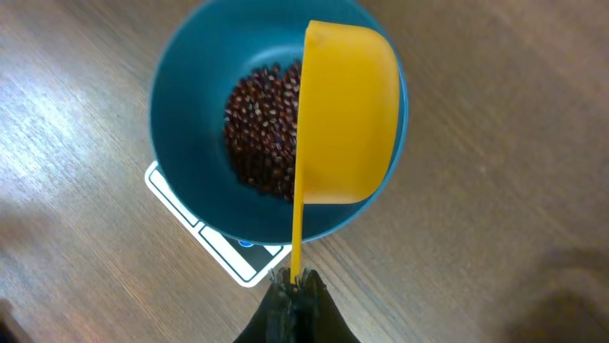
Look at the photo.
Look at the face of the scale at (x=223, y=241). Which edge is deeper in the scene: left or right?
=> Left
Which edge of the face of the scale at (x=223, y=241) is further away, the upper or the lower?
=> Lower
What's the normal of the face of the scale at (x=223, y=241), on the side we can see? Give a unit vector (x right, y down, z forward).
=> [-0.22, 0.11, -0.97]
